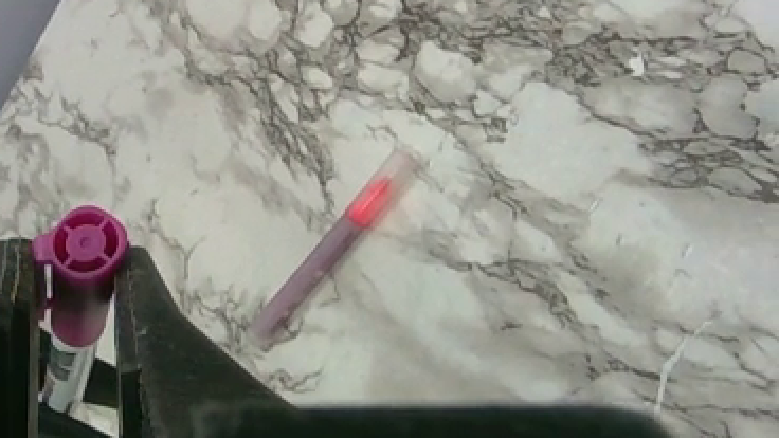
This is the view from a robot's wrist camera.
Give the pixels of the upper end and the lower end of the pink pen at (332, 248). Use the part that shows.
(411, 156) and (254, 339)

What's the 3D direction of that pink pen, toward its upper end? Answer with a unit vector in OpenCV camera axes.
[0.63, -0.75, -0.17]

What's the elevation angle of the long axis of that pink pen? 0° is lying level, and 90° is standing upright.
0°

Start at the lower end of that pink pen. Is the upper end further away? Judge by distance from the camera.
no

